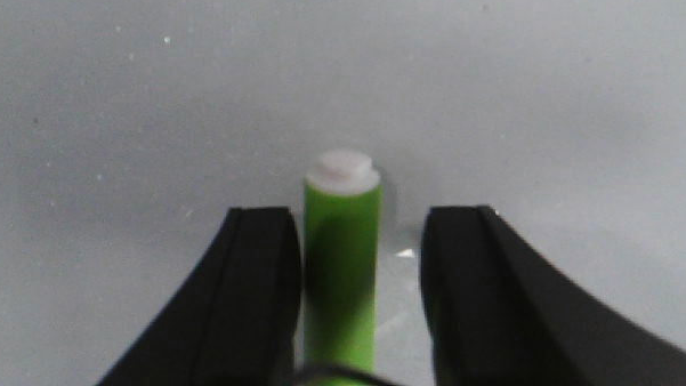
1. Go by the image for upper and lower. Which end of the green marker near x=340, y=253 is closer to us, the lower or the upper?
upper
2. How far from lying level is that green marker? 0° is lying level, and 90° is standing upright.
1 deg
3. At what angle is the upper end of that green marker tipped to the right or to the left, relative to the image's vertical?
right by 2 deg
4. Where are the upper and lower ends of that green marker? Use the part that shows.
x=343, y=150 and x=337, y=369
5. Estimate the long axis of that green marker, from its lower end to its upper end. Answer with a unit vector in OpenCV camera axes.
[0.03, -0.93, -0.37]
